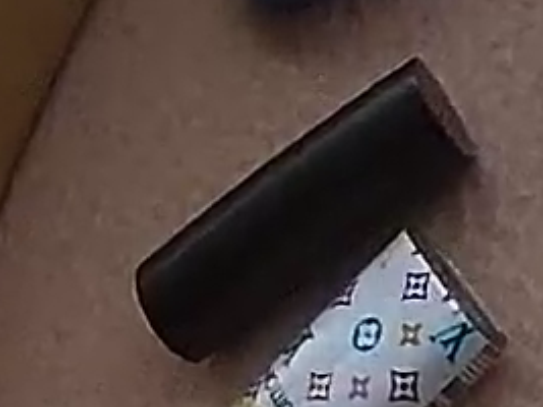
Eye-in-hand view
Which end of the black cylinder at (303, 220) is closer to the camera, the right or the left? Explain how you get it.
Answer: Ends: right (458, 112); left (153, 333)
Axis, left to right (right, down, forward): (0.79, -0.53, -0.31)
Result: Right
